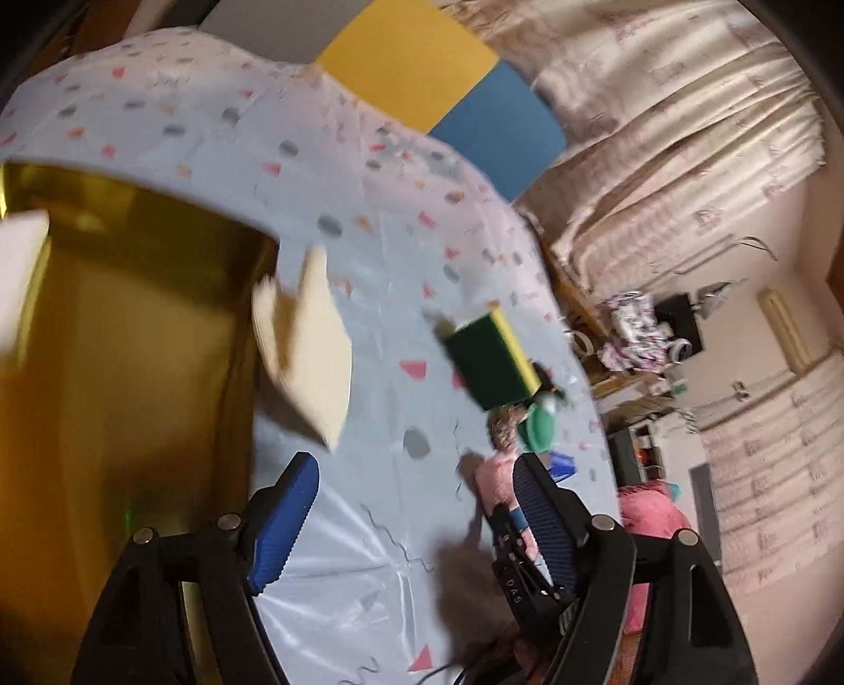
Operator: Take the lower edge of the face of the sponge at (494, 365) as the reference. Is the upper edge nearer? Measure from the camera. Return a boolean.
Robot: True
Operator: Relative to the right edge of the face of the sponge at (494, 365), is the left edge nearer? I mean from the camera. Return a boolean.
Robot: False
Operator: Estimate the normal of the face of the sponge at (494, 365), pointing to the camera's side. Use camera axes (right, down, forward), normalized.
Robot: (-0.54, 0.26, -0.80)
